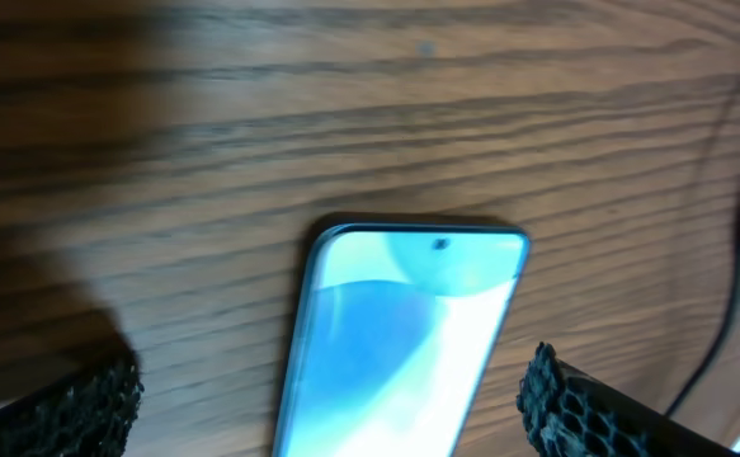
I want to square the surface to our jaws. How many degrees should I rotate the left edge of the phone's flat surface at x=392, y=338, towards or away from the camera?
turn it 24° away from the camera

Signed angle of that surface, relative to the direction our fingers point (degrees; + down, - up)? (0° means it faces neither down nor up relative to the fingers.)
-2

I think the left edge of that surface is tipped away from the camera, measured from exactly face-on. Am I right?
nope

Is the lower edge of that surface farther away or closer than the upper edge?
farther away

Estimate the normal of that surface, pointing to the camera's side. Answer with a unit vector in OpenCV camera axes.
(0.48, 0.38, -0.79)

